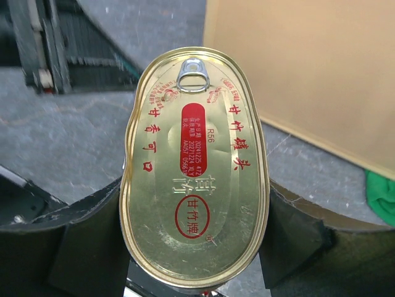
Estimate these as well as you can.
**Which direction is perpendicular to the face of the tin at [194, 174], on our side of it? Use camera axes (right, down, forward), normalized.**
[0.01, -0.49, -0.87]

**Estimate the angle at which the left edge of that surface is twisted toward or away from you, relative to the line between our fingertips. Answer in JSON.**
{"direction": "none", "degrees": 0}

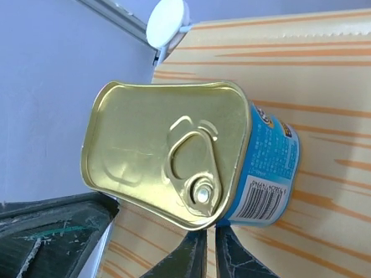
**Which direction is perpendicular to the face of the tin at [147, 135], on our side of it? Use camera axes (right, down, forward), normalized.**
[-0.68, -0.24, -0.70]

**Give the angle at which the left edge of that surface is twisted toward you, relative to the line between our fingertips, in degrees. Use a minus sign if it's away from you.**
-38

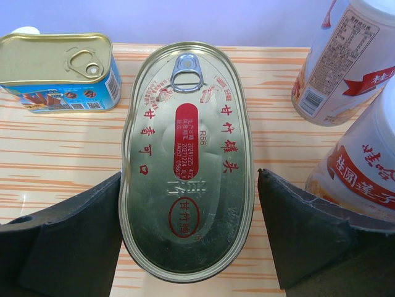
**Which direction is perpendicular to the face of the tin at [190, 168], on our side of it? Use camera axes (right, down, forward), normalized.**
[-0.04, -0.29, -0.96]

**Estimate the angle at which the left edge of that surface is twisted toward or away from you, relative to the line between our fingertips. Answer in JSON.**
{"direction": "away", "degrees": 3}

